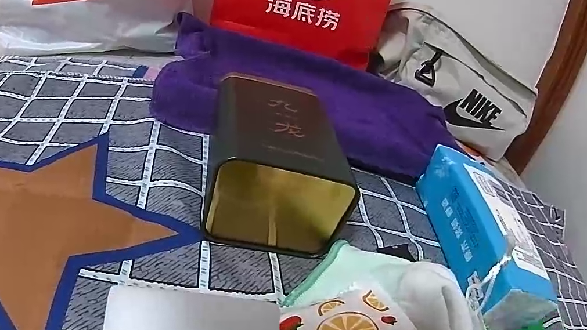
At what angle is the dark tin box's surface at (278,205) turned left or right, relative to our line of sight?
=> Right by 6°
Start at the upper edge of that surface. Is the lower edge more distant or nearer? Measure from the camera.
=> More distant
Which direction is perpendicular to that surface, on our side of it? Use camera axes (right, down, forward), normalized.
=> [0.11, 0.60, -0.79]
